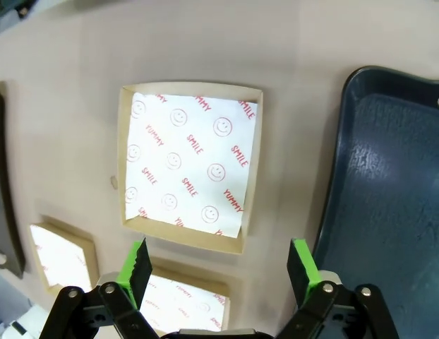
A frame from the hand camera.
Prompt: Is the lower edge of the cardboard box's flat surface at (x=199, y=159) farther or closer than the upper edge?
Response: Farther

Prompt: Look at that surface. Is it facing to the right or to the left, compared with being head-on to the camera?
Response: To the left

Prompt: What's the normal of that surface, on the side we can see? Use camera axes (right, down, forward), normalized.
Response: x=-0.23, y=0.21, z=-0.95

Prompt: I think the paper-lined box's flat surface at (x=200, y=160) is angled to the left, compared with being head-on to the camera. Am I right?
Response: Yep

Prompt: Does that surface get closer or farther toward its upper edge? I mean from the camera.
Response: Closer

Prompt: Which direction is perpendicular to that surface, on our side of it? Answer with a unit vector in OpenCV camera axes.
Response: x=-0.23, y=0.21, z=-0.95

